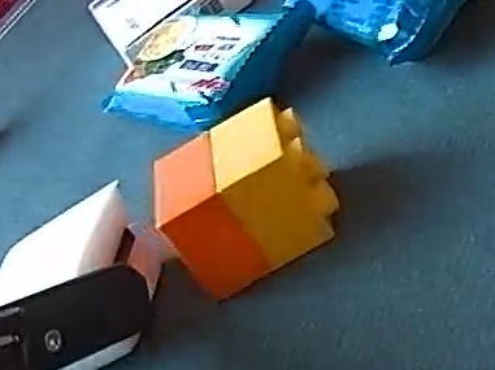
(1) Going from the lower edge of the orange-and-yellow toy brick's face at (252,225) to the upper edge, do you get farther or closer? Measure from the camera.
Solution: closer
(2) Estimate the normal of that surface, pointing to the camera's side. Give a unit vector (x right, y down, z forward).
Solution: x=0.07, y=0.52, z=-0.85
